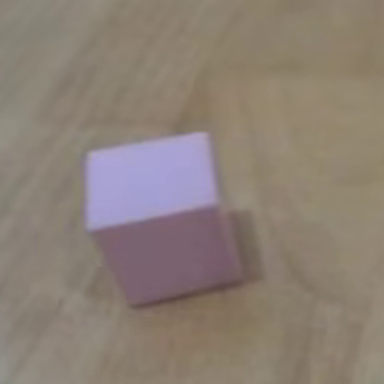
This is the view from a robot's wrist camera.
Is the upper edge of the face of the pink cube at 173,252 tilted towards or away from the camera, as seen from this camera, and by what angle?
Towards by 44 degrees.
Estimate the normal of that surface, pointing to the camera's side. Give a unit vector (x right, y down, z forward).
[0.09, 0.64, -0.76]
